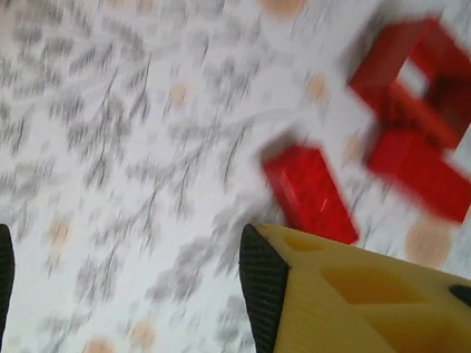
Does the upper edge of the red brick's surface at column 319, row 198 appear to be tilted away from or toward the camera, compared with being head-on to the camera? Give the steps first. Normal (right, down, forward): (0.44, 0.18, -0.88)
Result: toward
